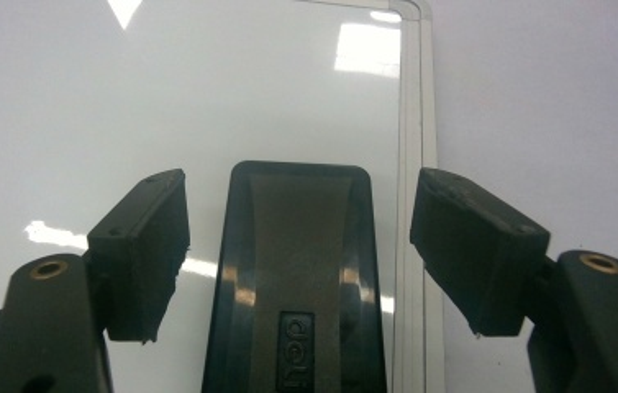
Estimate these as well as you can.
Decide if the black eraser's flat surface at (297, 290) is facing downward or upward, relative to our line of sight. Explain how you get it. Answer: Normal (right, down, forward): [0.11, -0.48, -0.87]
Result: upward
